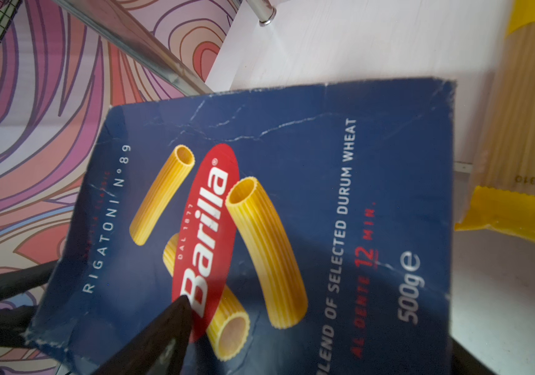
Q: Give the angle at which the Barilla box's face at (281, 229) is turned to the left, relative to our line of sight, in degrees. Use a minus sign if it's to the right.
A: 26
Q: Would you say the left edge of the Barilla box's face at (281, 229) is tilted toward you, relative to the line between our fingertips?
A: no
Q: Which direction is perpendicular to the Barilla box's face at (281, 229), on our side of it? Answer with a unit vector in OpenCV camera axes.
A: (-0.49, -0.23, -0.84)
